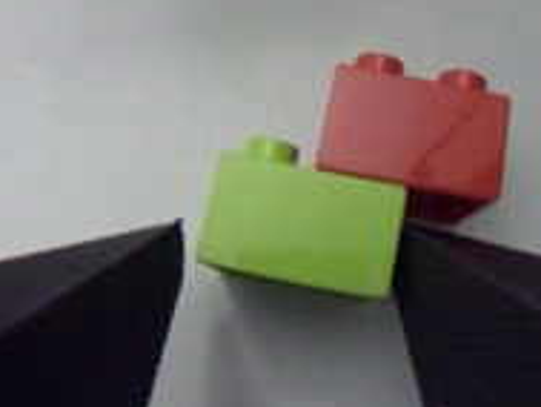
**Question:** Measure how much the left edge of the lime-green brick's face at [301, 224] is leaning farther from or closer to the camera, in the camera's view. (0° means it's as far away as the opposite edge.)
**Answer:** 0 degrees

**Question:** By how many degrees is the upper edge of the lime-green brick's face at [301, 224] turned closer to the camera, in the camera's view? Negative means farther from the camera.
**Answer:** -4

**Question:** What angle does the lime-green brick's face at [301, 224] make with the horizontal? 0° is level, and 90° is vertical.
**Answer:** 4 degrees

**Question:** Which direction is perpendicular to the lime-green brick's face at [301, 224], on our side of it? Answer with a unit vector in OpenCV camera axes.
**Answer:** x=-0.05, y=-0.10, z=-0.99

